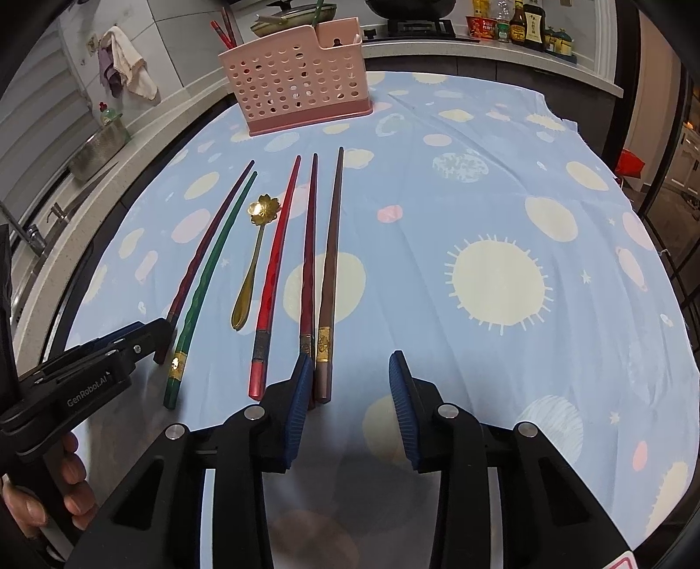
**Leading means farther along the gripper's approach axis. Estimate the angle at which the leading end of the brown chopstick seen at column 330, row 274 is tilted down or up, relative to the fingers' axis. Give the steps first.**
Ends: upper column 341, row 147; lower column 322, row 403
Axis, lower to upper (right, down, forward): (0.02, -0.83, 0.56)
Fingers: (0.00, -0.22, 0.98)
Result: 43° up.

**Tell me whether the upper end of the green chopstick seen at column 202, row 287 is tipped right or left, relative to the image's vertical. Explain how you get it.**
Ends: upper column 256, row 171; lower column 168, row 409
Result: Right.

